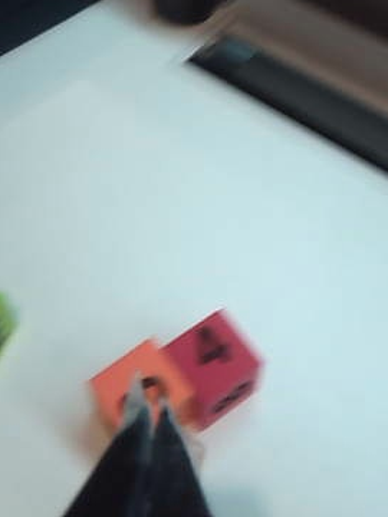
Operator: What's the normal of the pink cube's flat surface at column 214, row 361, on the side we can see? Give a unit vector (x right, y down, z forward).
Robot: x=-0.01, y=-0.51, z=-0.86
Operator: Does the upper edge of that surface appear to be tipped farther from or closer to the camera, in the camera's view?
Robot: Farther
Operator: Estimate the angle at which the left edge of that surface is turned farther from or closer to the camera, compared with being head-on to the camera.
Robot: Closer by 1°
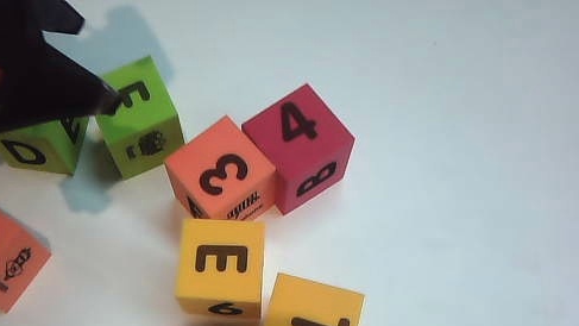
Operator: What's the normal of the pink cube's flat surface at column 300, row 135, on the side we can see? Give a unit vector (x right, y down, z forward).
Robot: x=0.04, y=-0.48, z=-0.88
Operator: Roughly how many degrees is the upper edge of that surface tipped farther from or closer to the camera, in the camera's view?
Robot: Farther by 32°
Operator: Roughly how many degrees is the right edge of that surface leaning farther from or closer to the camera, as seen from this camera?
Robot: Farther by 3°
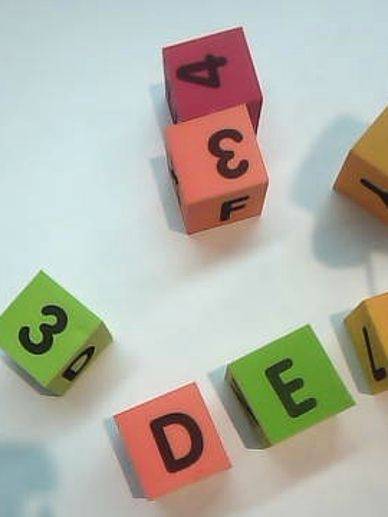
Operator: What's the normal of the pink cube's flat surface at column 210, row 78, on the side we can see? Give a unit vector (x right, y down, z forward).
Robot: x=-0.02, y=-0.30, z=-0.95
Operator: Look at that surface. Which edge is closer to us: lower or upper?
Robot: Lower
